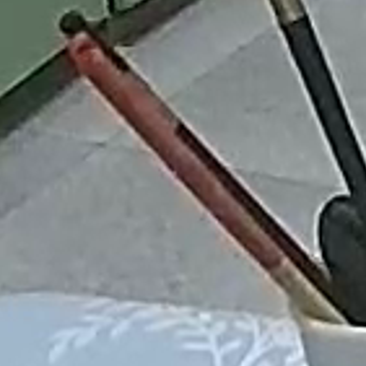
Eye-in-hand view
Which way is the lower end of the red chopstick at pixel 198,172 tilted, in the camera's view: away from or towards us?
away
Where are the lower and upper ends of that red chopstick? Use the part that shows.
336,317 and 63,24
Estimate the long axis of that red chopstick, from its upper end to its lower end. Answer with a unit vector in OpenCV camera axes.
(0.60, 0.63, 0.49)
